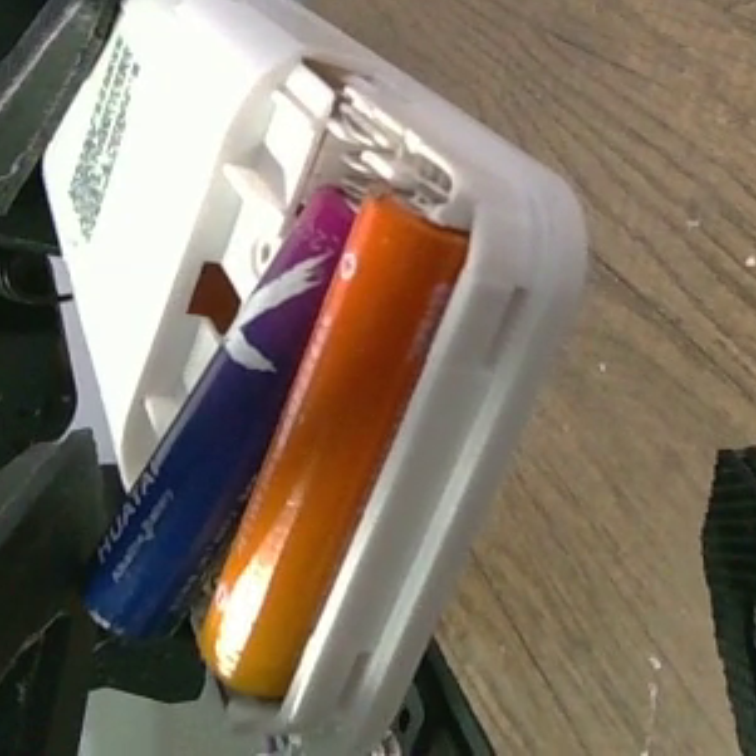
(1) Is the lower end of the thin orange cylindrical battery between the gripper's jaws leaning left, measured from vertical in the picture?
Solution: yes
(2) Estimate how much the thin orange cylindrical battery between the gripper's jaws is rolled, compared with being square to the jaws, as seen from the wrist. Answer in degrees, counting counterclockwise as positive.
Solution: -21
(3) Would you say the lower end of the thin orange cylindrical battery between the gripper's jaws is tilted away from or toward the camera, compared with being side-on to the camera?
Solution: away
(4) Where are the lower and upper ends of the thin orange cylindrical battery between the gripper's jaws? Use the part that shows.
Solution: (233, 691) and (416, 206)
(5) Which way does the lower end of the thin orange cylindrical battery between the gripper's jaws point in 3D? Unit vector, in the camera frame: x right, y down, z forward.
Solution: (-0.34, 0.86, 0.37)
